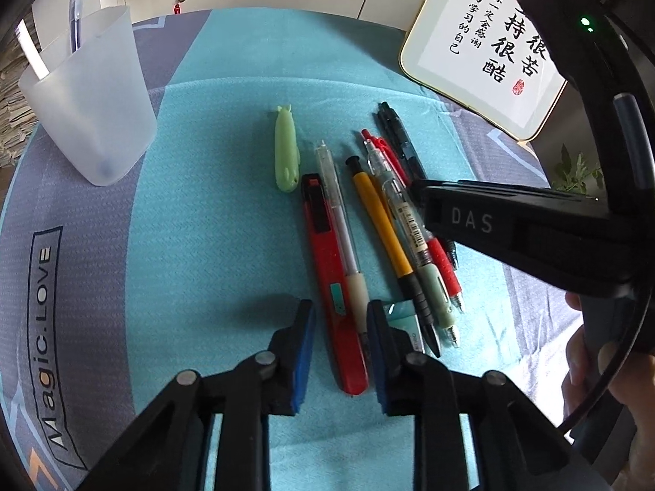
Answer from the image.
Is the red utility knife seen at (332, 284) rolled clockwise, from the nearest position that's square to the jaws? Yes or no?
No
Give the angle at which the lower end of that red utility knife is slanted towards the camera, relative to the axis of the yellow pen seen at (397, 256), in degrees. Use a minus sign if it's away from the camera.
-2
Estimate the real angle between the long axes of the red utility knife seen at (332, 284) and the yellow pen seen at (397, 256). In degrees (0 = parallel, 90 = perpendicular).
10°
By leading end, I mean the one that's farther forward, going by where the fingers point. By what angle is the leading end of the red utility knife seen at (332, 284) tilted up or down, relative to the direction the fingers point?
62° up
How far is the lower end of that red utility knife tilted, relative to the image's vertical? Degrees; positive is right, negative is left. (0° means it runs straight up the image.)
13
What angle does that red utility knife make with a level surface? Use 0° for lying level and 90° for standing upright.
3°
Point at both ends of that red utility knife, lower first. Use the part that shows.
(358, 394) and (309, 173)
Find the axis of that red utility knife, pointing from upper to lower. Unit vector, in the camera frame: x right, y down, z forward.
(0.21, 0.95, -0.22)
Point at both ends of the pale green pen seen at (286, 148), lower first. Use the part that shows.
(288, 192) and (284, 105)
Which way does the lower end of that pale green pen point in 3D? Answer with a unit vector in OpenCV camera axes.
(0.13, 0.94, -0.32)
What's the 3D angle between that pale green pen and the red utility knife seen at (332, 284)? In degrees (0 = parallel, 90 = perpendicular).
7°
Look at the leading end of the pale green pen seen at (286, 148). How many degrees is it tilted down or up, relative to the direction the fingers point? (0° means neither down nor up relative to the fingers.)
56° up
